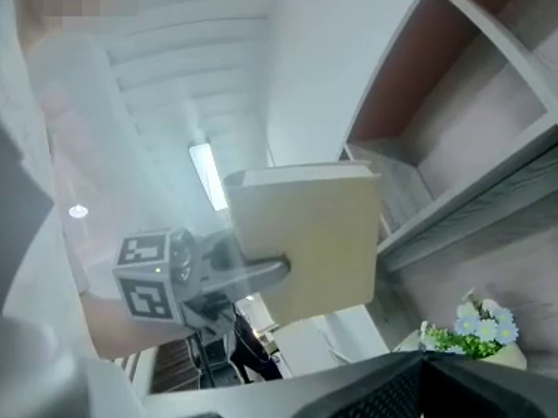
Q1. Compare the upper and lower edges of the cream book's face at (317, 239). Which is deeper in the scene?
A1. Lower.

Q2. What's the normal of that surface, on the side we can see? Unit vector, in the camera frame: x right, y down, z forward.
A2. (-0.08, 0.45, -0.89)

